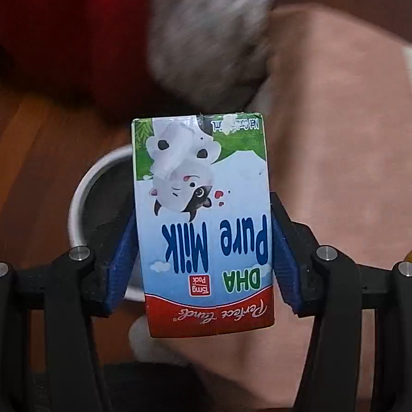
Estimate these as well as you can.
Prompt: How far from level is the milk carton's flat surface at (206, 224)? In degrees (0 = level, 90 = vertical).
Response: 15°

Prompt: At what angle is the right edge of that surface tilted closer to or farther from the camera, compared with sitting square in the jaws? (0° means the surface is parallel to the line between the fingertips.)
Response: farther from the camera by 3°

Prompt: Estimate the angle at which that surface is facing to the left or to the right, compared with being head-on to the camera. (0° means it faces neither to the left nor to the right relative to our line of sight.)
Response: to the right by 5°

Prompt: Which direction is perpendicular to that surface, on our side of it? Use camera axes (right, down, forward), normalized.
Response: x=0.08, y=0.06, z=-1.00

